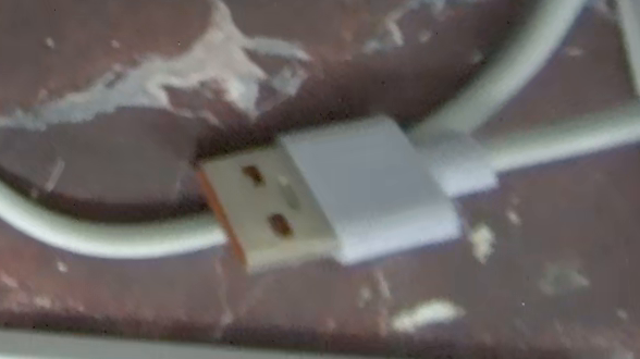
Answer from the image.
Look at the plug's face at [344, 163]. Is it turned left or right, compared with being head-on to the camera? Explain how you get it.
Normal (right, down, forward): [0.16, -0.38, -0.91]
Result: right
